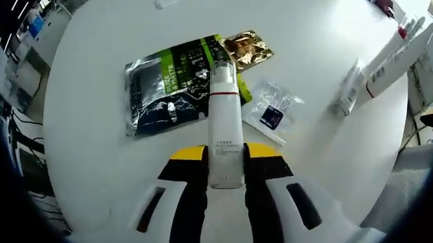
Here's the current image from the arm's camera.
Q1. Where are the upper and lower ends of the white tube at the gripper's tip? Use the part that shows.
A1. <222, 61> and <227, 188>

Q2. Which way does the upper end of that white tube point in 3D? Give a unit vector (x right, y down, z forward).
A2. x=-0.01, y=-0.94, z=0.33

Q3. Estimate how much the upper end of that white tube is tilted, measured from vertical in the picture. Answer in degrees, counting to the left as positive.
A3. 2

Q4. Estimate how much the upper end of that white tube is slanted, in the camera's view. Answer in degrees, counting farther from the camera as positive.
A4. 21

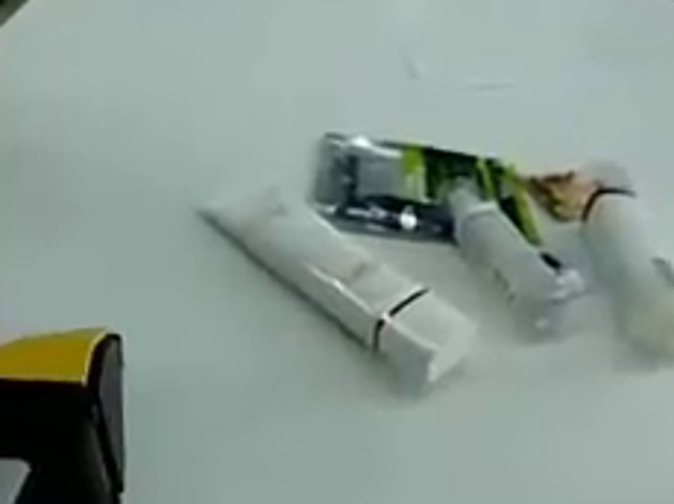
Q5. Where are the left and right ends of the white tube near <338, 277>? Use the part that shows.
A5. <222, 184> and <459, 362>

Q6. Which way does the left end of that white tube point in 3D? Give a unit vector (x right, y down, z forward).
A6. x=-0.63, y=-0.46, z=0.62

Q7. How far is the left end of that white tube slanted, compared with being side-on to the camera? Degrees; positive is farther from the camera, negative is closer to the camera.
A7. 39

